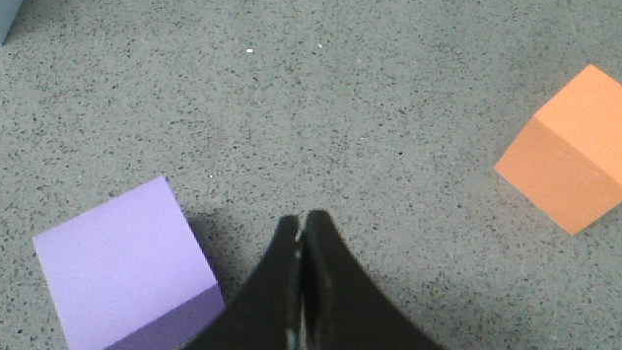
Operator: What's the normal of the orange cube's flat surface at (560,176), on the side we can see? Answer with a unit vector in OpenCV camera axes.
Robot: [-0.76, 0.54, -0.35]
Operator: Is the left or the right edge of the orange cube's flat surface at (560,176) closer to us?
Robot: the right edge
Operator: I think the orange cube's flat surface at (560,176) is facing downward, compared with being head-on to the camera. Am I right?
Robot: yes
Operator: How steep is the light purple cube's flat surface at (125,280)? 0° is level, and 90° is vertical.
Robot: 1 degree
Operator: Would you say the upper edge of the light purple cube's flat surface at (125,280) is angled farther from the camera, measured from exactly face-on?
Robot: yes
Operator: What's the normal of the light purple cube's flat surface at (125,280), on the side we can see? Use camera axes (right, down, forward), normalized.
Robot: [0.08, -0.44, -0.89]
